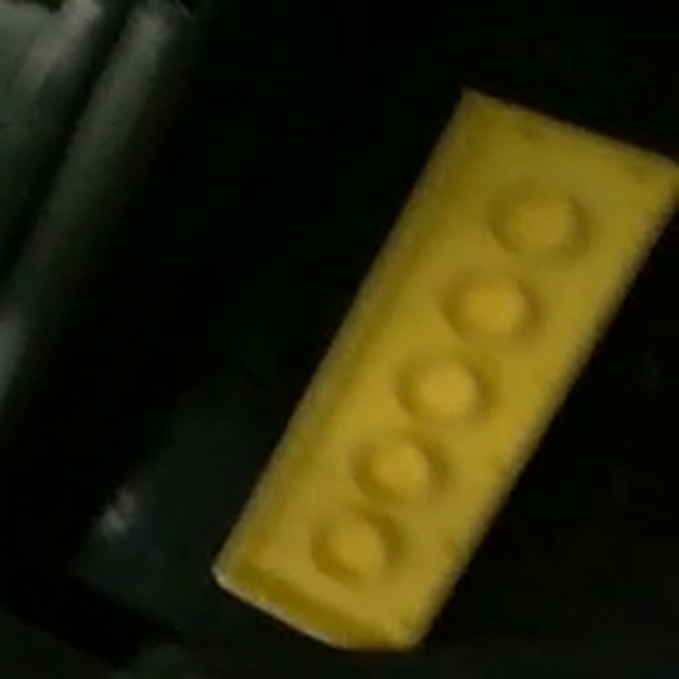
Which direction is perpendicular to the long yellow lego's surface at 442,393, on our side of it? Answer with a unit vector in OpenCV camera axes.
(-0.07, 0.07, -1.00)
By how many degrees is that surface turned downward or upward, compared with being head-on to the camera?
down by 6°
